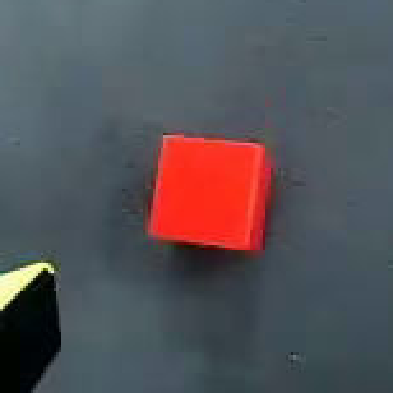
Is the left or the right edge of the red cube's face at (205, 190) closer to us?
right
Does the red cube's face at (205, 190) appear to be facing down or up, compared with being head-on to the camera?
up
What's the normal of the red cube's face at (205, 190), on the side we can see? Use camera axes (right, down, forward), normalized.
[-0.23, -0.15, -0.96]
